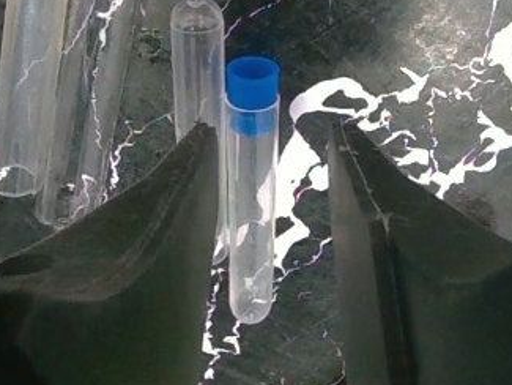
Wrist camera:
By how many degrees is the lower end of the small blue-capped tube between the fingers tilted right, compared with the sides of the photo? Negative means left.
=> -1
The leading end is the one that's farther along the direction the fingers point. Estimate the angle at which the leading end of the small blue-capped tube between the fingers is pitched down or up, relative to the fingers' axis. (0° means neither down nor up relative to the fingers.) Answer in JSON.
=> {"direction": "up", "degrees": 70}
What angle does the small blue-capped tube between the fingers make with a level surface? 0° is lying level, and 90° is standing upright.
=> 3 degrees
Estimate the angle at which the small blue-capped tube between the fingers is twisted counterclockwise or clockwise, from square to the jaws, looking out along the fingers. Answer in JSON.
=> {"direction": "clockwise", "degrees": 2}
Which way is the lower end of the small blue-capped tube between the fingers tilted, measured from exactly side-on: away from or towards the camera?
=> Away
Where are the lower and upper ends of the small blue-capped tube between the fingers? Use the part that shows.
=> (249, 324) and (253, 56)
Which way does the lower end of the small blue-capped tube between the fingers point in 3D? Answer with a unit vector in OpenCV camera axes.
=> [-0.01, 0.74, 0.67]
